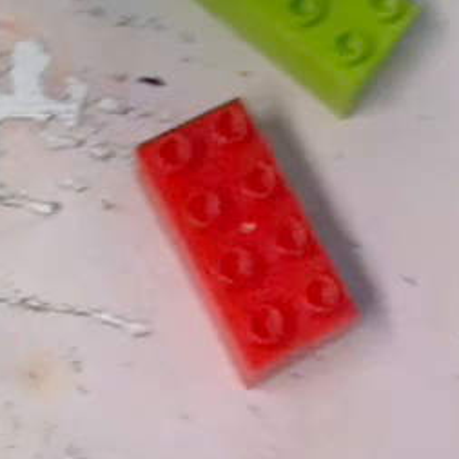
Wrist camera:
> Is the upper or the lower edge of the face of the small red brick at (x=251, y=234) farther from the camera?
The upper edge
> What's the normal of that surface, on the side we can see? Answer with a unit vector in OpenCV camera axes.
[0.05, -0.27, -0.96]
